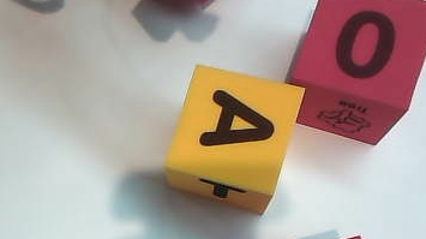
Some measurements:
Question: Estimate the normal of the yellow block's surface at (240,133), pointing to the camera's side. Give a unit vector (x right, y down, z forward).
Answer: [-0.01, -0.32, -0.95]

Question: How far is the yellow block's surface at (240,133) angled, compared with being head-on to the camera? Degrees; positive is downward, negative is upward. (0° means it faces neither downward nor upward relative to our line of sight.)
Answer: -17

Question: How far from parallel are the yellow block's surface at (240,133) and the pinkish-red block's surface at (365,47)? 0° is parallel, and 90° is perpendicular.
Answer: 0 degrees.

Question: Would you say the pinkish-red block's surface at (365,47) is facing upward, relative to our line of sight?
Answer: Yes.

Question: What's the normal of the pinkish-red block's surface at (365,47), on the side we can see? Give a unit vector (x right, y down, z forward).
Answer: [0.00, -0.33, -0.94]

